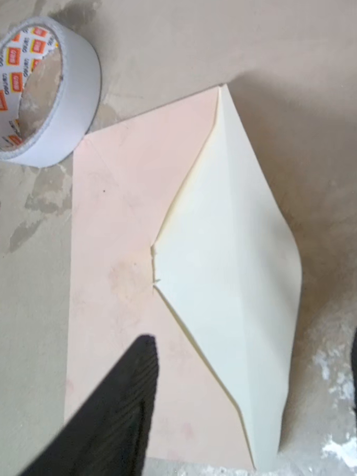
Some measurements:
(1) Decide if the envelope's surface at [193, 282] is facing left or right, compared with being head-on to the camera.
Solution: Left.
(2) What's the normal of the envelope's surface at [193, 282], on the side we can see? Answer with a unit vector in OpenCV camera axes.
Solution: x=-0.60, y=-0.01, z=-0.80
